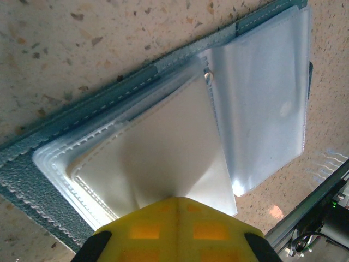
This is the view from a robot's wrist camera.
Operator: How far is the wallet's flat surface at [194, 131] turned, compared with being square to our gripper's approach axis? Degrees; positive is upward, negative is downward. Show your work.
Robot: Normal (right, down, forward): [0.56, 0.30, -0.77]
Fingers: [0.02, -0.46, 0.89]
Result: 5
